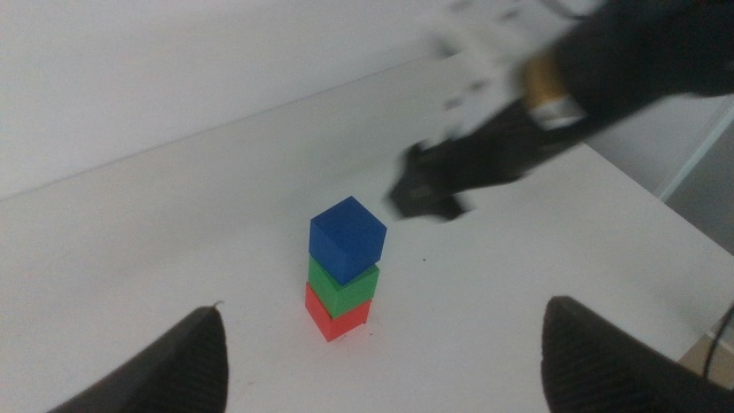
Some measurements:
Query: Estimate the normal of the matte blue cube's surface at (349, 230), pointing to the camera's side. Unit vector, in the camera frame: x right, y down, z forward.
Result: x=0.08, y=-0.64, z=-0.76
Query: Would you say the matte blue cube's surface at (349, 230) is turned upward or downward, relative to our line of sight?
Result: Up
